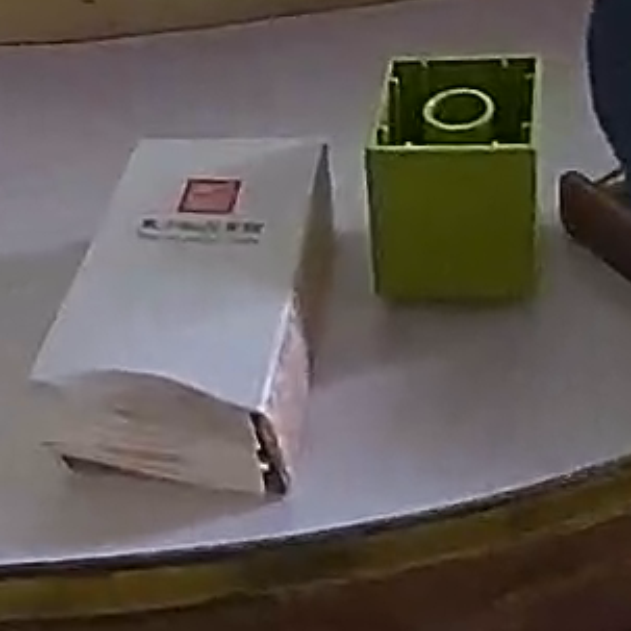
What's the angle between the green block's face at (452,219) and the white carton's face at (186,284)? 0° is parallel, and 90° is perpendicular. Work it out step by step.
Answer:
Normal (right, down, forward): x=-0.21, y=0.67, z=-0.71
Other normal: x=-0.04, y=-0.72, z=-0.69
Result: 89 deg
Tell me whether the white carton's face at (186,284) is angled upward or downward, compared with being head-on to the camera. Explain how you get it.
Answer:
Normal (right, down, forward): x=-0.04, y=-0.72, z=-0.69
Result: up
